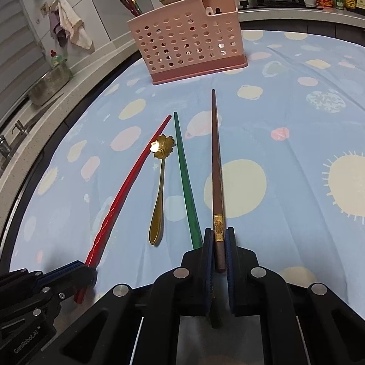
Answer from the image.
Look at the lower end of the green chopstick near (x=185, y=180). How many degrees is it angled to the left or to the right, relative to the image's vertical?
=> 10° right
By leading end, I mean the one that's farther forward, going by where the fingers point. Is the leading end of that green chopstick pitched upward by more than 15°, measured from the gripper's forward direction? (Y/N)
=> Y
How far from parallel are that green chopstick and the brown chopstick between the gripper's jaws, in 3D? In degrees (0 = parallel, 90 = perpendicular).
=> 11°
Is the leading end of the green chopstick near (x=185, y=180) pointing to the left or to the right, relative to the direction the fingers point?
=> left
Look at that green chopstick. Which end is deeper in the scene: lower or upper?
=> upper
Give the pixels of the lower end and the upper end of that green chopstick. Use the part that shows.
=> (x=199, y=248) and (x=175, y=112)
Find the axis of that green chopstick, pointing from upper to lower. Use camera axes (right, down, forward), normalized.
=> [0.12, 0.76, -0.64]
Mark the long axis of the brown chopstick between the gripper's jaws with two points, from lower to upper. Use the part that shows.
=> (x=221, y=273) and (x=213, y=89)
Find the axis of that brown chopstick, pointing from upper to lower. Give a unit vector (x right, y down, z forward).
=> [-0.07, 0.79, -0.61]
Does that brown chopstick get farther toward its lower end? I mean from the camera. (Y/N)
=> N
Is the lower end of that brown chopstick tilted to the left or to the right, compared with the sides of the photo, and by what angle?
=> 2° right
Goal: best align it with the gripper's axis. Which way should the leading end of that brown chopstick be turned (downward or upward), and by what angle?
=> turn it 38° down
